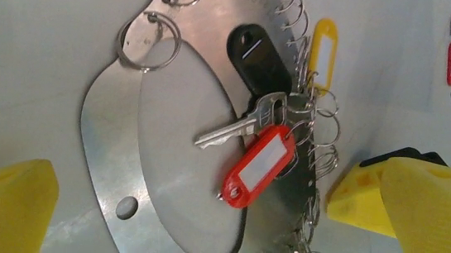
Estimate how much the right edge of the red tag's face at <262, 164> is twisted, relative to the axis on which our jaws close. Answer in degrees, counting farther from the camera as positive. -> 35
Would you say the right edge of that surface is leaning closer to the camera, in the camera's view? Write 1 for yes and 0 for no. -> 0
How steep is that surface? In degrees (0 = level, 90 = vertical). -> 4 degrees
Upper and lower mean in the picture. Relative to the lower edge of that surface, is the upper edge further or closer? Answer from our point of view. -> Closer
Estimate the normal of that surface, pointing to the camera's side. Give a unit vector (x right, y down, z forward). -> (0.59, 0.22, -0.78)
